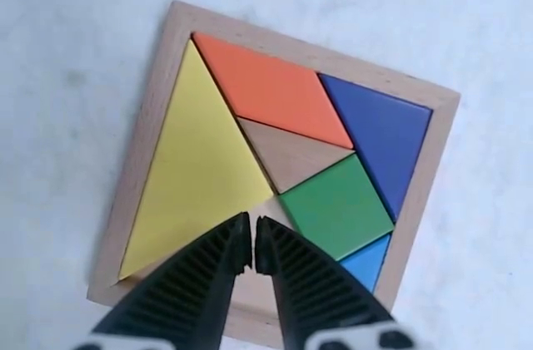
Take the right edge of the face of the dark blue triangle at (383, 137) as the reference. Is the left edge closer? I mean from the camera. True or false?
True.
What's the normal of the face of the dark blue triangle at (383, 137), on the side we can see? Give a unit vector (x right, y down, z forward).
x=0.07, y=0.01, z=-1.00
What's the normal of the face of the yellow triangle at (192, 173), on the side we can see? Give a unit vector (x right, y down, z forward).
x=0.02, y=0.05, z=-1.00
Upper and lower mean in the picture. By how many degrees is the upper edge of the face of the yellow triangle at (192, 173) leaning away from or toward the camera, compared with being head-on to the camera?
3° toward the camera.
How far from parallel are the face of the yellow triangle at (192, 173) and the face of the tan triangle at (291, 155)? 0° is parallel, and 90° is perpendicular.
3°.
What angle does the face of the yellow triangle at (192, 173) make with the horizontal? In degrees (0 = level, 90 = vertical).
2°.
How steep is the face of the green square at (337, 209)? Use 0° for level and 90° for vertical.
1°.
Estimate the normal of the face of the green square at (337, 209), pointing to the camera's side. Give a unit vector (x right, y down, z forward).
x=0.05, y=0.02, z=-1.00
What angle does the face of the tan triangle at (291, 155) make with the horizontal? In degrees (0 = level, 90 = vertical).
1°.
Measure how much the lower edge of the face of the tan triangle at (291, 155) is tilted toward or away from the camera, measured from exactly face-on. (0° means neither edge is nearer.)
3° toward the camera.
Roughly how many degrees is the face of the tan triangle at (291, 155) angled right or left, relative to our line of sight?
6° right.
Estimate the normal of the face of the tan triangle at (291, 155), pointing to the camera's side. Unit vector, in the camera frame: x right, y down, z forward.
x=0.04, y=0.00, z=-1.00
